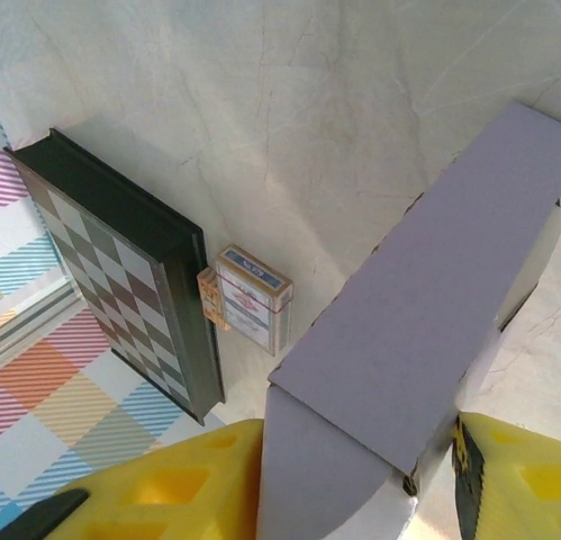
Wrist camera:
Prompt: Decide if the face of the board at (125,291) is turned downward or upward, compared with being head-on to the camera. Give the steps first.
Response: Normal (right, down, forward): x=-0.63, y=0.59, z=-0.50
Result: down

